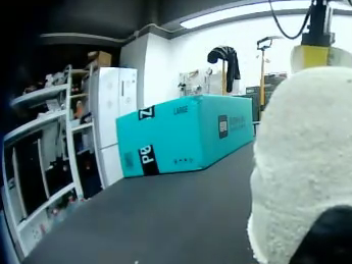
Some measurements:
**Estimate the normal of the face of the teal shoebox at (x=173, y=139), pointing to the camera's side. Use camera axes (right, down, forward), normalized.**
x=-0.56, y=0.13, z=-0.82

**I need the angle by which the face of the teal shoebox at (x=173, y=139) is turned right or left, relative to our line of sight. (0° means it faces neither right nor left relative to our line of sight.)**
35° left

